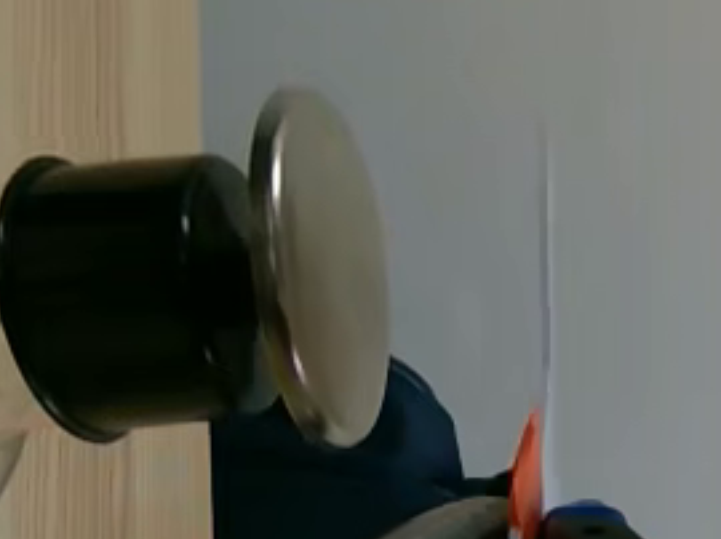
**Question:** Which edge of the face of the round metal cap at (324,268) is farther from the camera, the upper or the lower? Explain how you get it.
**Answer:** Normal (right, down, forward): [0.95, -0.10, -0.28]
Result: Upper

